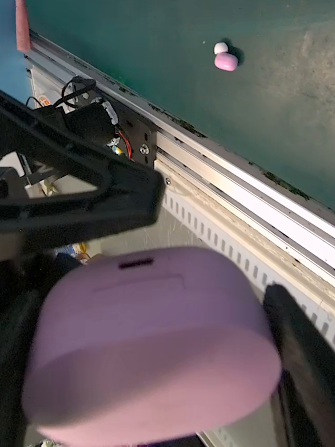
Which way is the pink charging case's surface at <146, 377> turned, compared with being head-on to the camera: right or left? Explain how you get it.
Normal (right, down, forward): x=0.16, y=0.65, z=-0.75
Result: right
